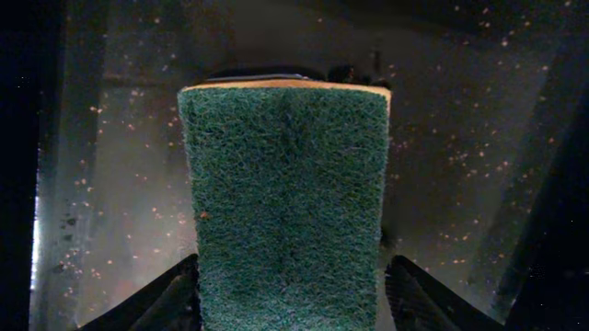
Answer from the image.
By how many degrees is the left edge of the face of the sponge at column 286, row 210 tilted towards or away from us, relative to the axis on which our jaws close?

Away by 1 degree.

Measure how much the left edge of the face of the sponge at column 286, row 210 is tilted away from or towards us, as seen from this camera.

Away by 3 degrees.

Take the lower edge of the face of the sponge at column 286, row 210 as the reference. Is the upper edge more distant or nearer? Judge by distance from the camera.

Nearer.

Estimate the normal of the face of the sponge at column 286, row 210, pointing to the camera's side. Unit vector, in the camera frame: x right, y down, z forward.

(-0.02, 0.20, -0.98)

